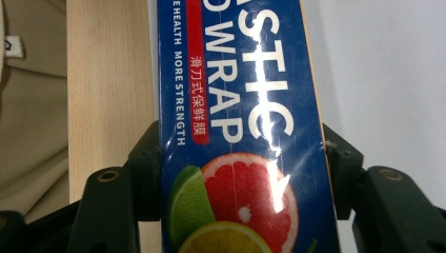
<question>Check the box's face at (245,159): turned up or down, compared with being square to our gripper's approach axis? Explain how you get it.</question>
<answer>Normal (right, down, forward): x=0.01, y=-0.13, z=-0.99
Fingers: x=-0.01, y=-0.31, z=0.95
Result: up</answer>
